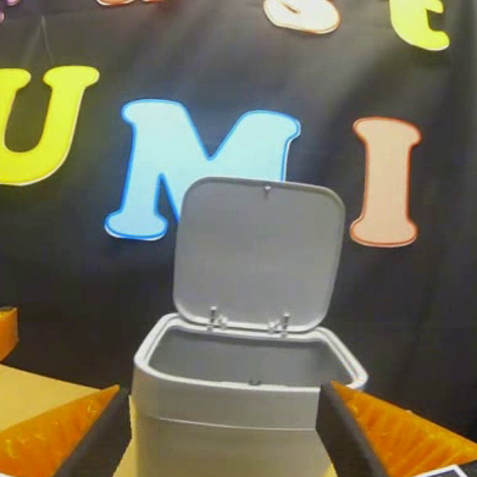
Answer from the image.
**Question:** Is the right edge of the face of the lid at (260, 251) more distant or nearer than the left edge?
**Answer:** More distant

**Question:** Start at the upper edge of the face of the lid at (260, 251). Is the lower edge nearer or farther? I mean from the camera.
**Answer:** Farther

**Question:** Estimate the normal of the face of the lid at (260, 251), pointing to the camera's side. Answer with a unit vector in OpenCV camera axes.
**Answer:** x=0.14, y=0.19, z=-0.97

